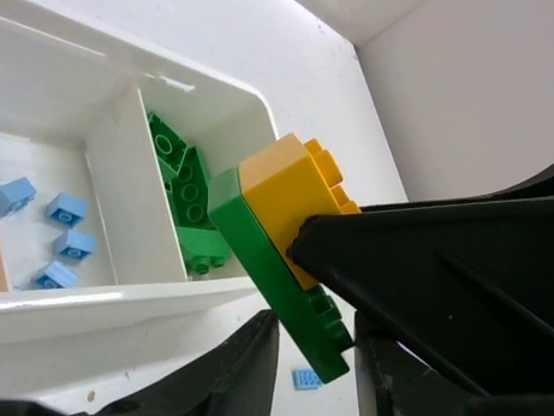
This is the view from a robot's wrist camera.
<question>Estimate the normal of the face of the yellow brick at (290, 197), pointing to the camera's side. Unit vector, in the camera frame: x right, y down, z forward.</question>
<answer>[-0.08, 0.22, -0.97]</answer>
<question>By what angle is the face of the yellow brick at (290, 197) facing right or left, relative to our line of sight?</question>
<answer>3 degrees left</answer>
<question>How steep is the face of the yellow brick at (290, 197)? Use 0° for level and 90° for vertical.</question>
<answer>67 degrees</answer>
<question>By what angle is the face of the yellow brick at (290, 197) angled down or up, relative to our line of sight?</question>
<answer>11 degrees down</answer>
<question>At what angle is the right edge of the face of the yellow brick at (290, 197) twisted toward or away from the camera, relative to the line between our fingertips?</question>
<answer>3 degrees away from the camera</answer>
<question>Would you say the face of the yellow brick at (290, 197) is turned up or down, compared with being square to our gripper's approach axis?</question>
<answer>Up</answer>
